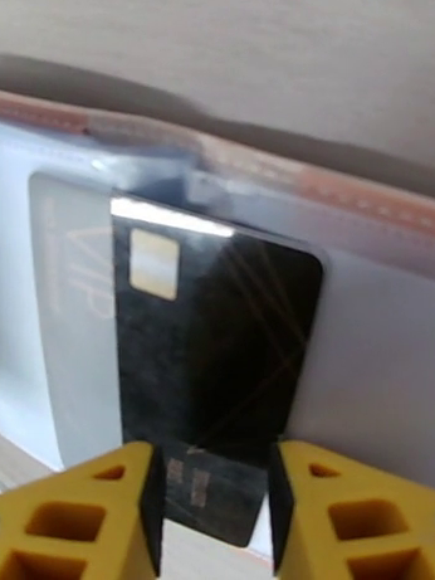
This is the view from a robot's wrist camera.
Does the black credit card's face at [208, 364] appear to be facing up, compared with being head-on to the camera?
no

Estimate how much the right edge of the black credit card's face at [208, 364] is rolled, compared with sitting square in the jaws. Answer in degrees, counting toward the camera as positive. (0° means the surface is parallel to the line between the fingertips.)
24

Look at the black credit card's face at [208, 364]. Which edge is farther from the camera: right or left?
the left edge

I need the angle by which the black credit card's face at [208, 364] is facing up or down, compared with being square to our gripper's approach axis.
8 deg up

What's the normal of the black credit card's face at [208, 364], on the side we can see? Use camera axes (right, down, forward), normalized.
(-0.41, 0.44, -0.80)

